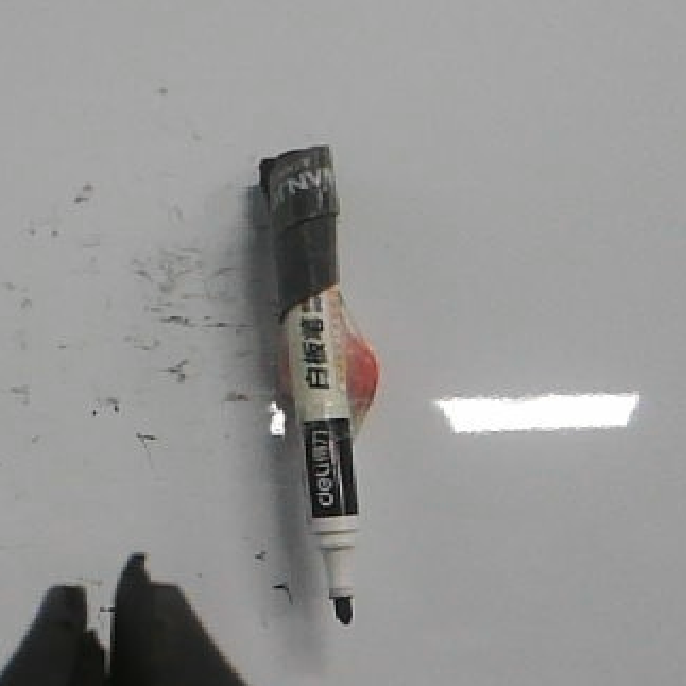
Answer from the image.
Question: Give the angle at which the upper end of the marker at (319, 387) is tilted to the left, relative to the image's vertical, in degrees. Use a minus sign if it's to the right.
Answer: 6

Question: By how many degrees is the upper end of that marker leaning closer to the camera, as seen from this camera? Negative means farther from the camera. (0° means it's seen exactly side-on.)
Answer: -6

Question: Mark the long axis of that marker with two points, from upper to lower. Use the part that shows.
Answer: (293, 150) and (346, 623)

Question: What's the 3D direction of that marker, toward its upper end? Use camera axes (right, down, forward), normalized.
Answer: (-0.12, -0.98, 0.14)

